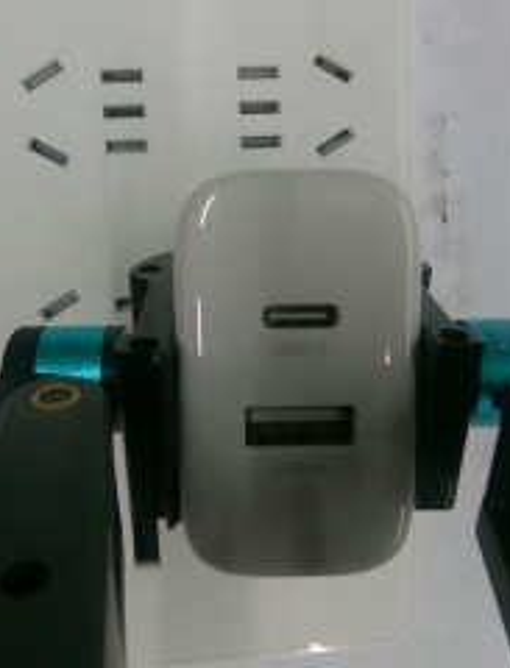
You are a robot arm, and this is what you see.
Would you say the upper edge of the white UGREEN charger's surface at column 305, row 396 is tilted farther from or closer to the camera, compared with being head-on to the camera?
Closer

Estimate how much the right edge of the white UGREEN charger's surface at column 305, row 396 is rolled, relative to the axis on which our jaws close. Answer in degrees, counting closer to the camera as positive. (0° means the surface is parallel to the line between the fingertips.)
0

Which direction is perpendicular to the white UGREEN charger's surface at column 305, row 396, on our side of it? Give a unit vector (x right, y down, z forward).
x=0.06, y=0.11, z=-0.99

